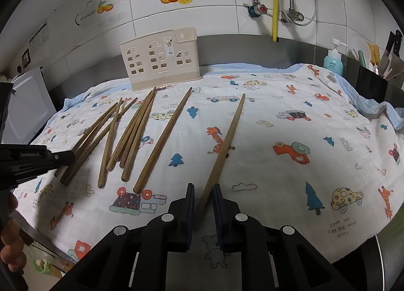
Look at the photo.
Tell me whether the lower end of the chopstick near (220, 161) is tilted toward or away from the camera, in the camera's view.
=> toward the camera
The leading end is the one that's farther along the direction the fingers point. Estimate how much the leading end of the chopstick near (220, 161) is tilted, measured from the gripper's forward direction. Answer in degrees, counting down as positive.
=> -30
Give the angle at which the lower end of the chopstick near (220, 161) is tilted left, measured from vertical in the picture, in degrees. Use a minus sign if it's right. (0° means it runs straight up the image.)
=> 22
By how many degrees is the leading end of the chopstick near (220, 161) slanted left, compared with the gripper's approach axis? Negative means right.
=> -24
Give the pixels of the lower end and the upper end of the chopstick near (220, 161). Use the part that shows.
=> (192, 227) and (244, 94)
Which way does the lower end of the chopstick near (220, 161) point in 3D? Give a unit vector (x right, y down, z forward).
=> x=-0.36, y=0.64, z=-0.68
